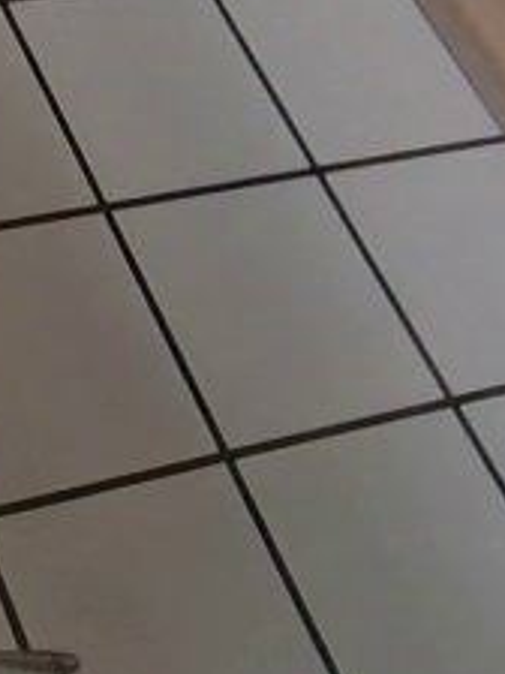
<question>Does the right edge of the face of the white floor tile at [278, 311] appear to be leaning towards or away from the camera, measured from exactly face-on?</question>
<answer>Away from the camera.</answer>
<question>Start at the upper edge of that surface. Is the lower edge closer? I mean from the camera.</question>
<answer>Yes.</answer>
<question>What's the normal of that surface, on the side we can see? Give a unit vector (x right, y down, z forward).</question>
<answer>(0.57, -0.41, -0.71)</answer>
